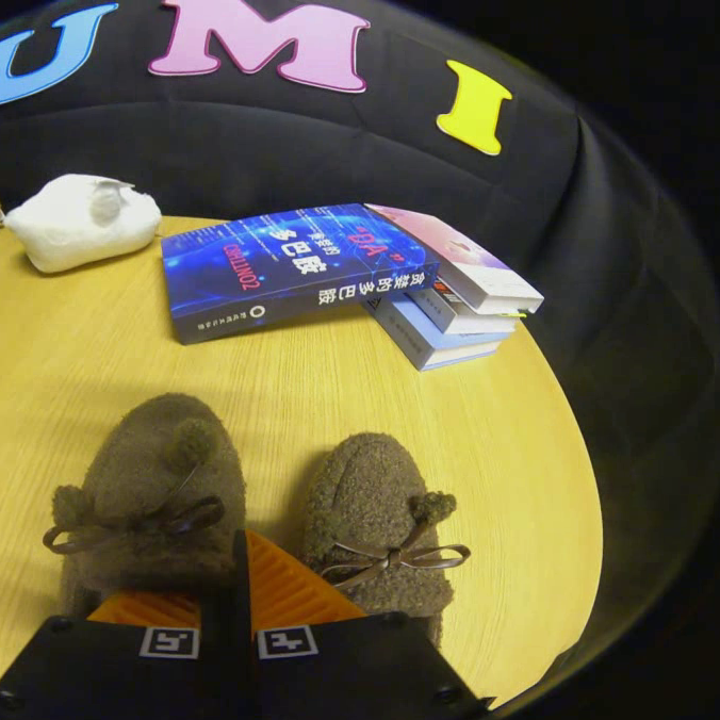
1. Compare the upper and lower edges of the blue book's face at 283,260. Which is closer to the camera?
The lower edge
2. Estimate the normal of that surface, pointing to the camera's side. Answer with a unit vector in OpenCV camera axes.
x=0.14, y=-0.61, z=-0.78
